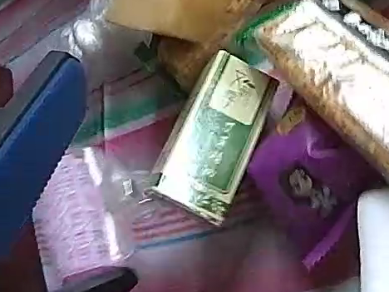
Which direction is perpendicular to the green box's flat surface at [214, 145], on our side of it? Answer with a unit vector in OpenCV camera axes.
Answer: [0.10, -0.06, -0.99]
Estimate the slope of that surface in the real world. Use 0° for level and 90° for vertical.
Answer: 48 deg
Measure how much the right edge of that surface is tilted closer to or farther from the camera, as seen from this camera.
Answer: farther by 8 deg
